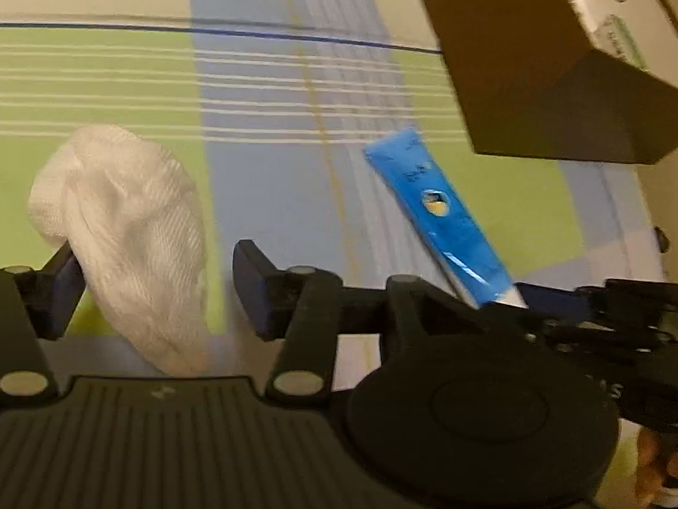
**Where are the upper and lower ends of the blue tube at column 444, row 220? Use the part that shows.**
column 384, row 132 and column 498, row 310

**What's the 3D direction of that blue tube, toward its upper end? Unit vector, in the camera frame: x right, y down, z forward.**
(-0.50, -0.84, 0.19)

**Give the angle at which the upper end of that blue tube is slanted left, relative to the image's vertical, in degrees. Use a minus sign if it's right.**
33

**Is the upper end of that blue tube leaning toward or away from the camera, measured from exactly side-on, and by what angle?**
Away by 8 degrees.

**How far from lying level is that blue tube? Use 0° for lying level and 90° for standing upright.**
12 degrees.

